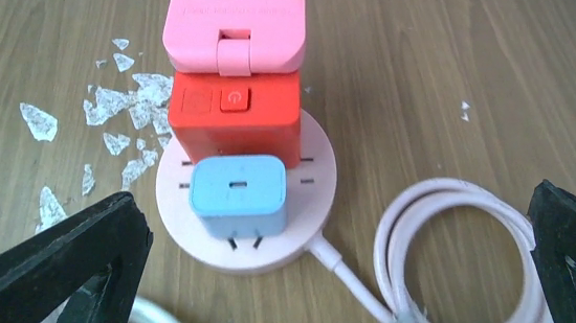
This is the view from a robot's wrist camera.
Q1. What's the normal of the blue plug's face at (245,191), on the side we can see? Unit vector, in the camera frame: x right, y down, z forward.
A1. [0.01, -0.35, -0.94]

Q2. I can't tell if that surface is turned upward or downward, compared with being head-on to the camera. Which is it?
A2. Upward

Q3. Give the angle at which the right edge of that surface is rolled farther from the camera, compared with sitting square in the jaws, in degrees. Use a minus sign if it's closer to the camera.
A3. 7

